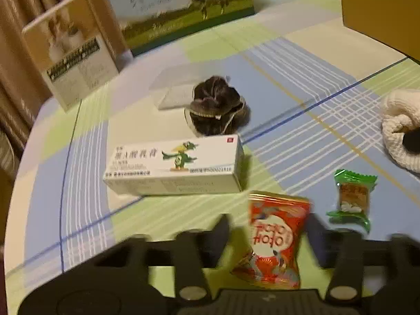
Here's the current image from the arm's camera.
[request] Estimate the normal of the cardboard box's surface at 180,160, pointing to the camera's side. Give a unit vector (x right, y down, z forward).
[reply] x=-0.29, y=-0.58, z=-0.76
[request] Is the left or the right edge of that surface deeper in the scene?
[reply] the left edge
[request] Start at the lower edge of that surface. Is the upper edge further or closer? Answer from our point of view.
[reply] further
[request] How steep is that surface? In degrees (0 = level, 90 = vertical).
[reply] 5°
